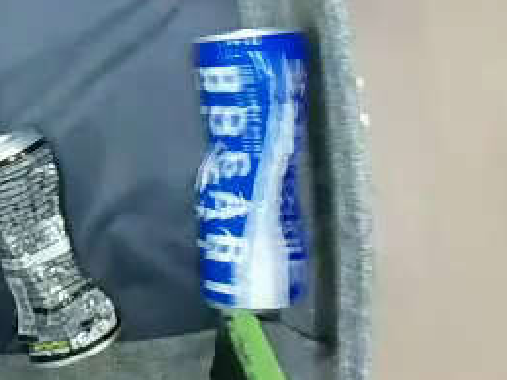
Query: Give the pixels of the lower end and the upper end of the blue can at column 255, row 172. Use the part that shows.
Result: column 250, row 314 and column 254, row 29
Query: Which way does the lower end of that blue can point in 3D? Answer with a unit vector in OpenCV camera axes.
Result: (-0.01, 0.96, 0.27)
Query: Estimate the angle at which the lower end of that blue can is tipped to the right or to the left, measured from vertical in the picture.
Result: 1° left.
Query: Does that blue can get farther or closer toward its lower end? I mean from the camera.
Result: Farther.
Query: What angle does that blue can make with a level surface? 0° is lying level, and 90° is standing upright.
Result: 5°.
